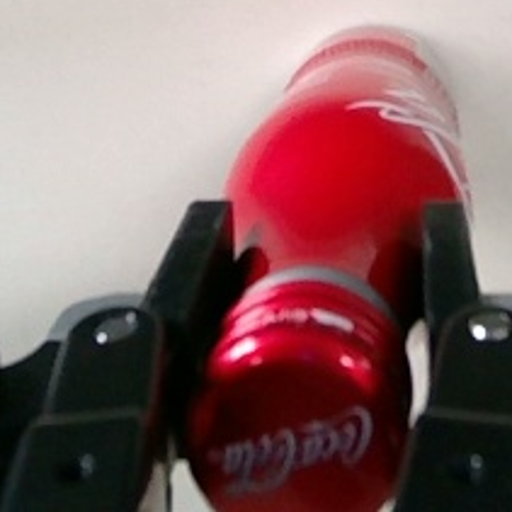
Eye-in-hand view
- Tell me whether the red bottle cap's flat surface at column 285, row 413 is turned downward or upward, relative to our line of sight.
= down
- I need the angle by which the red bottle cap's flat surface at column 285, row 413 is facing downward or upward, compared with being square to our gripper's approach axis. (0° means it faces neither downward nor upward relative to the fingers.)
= up by 10 deg
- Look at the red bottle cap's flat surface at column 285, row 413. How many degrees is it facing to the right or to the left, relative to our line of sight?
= right by 2 deg
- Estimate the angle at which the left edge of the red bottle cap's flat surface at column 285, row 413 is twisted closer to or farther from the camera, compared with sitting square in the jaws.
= closer by 8 deg
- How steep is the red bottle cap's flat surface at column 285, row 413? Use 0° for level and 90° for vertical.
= 8 deg
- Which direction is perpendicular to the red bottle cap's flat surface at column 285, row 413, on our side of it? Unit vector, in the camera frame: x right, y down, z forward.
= x=0.00, y=0.28, z=-0.96
